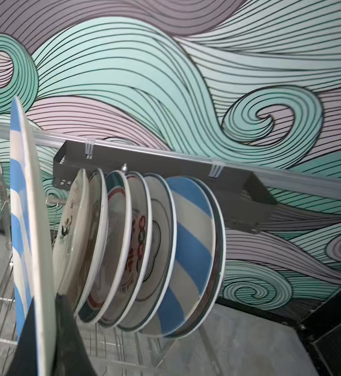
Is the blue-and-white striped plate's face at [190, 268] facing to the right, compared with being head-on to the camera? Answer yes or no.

No

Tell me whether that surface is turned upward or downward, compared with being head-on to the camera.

Upward

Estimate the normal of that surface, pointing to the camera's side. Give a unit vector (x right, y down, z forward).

x=-0.77, y=-0.37, z=-0.52

